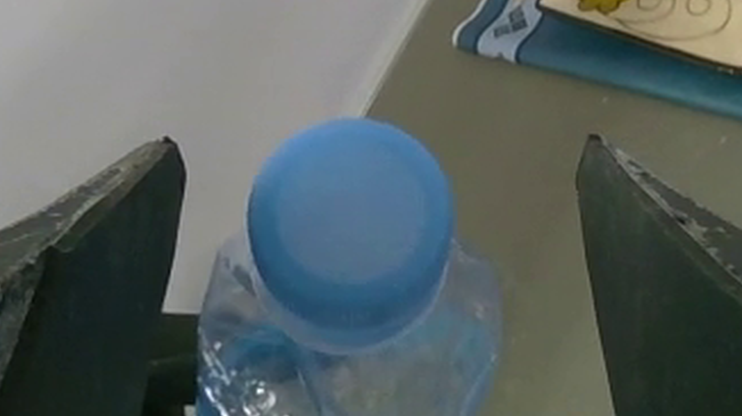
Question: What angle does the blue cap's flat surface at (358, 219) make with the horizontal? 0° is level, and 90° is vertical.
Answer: 43°.

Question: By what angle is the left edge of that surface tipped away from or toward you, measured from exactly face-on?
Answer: 0°.

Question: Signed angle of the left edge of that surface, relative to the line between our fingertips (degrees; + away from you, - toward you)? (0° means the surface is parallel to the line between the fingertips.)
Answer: -1

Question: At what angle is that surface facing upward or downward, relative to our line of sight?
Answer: 14° up.

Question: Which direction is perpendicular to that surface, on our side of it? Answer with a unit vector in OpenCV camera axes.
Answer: [0.01, -0.26, -0.97]

